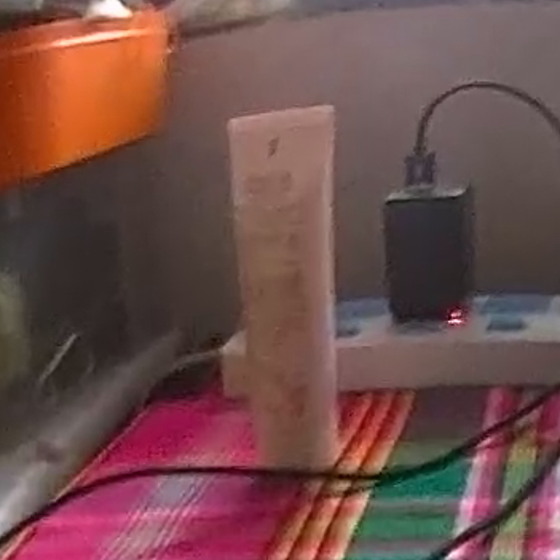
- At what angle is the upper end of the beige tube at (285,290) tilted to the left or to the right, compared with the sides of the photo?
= 2° left.
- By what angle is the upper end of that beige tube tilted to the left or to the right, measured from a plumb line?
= 3° right.
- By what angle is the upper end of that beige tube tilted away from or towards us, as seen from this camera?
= 9° towards.
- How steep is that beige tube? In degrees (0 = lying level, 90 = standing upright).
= 84°.
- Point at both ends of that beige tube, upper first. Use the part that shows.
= (283,110) and (296,470)
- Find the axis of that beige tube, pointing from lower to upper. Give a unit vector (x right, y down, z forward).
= [-0.08, -0.99, -0.14]
